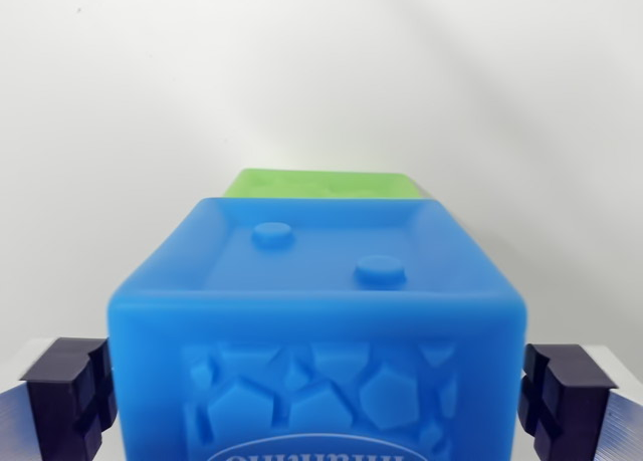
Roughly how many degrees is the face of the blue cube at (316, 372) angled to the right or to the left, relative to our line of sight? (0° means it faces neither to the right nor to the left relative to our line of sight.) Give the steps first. Normal (right, down, forward): (0.02, 0.32, -0.95)
Result: 1° right.
